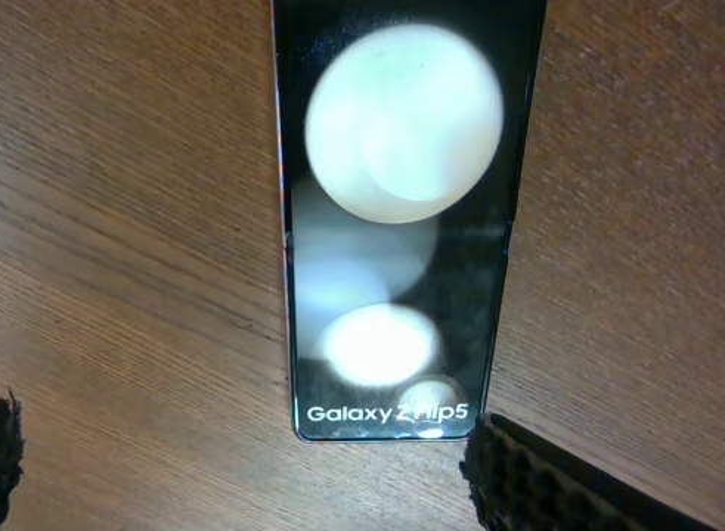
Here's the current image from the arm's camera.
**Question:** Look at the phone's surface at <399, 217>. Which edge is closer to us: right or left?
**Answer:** Left

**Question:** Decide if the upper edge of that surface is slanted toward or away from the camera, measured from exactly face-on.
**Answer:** Toward

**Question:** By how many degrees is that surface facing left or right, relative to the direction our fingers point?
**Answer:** 4° left

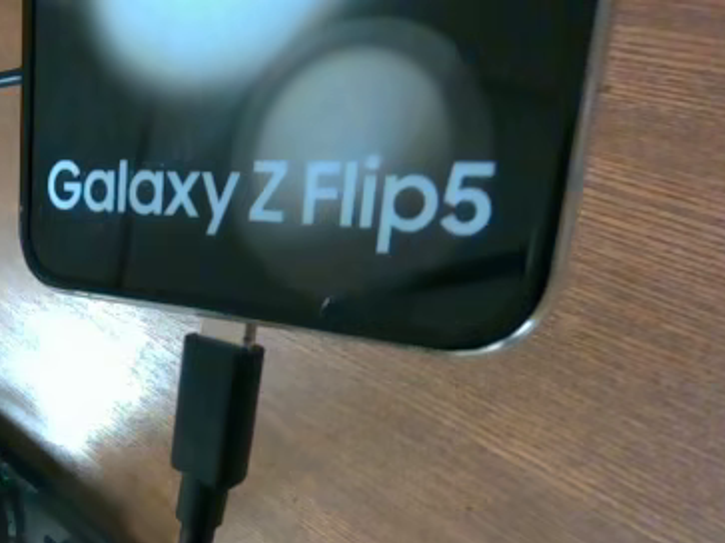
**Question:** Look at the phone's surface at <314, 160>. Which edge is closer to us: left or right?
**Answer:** Right

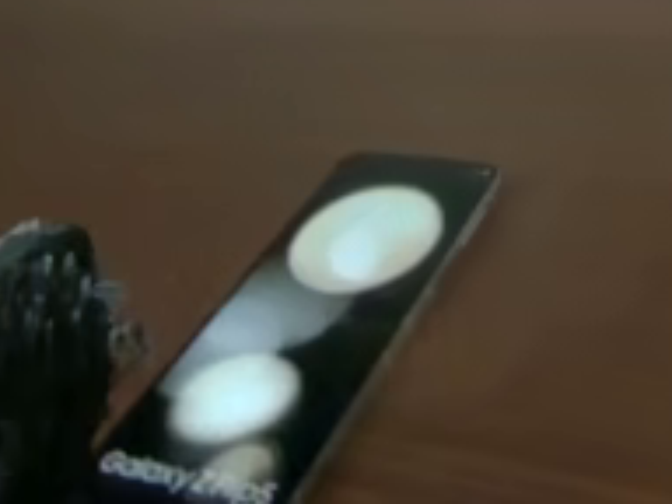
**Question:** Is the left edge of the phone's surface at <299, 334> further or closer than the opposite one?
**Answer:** Further

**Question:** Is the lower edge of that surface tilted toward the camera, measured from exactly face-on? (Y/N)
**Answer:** Y

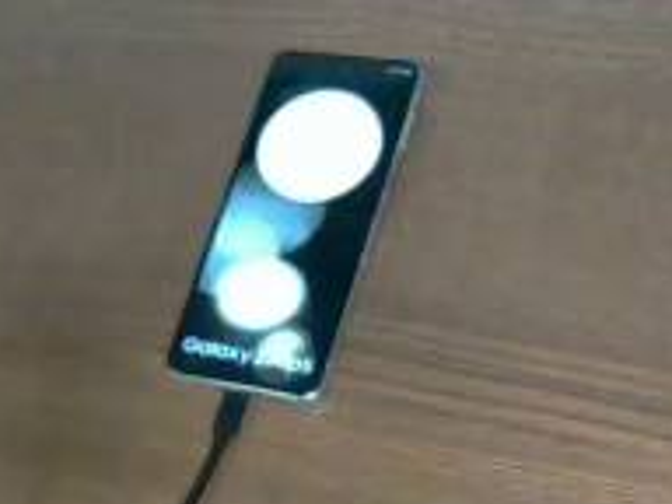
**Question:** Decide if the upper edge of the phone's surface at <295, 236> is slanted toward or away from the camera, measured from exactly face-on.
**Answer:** Away

